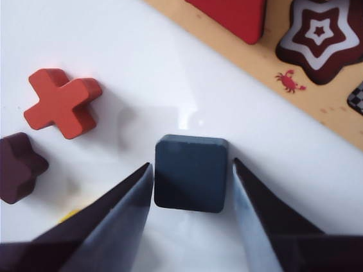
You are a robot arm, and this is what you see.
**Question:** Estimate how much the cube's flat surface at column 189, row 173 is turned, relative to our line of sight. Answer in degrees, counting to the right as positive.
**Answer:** -10

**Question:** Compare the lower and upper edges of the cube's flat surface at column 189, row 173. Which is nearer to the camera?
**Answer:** The upper edge

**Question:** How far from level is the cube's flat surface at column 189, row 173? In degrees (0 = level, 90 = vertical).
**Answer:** 6 degrees

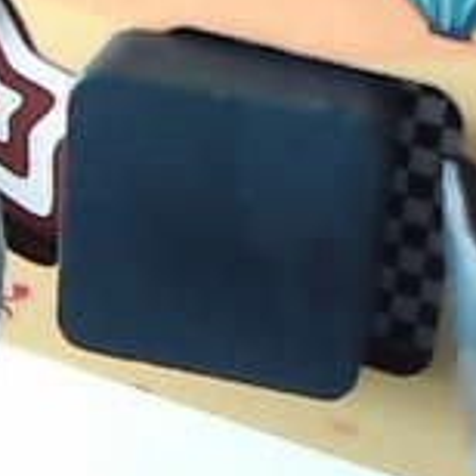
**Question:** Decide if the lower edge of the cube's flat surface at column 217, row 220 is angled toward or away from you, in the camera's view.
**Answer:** Away from me

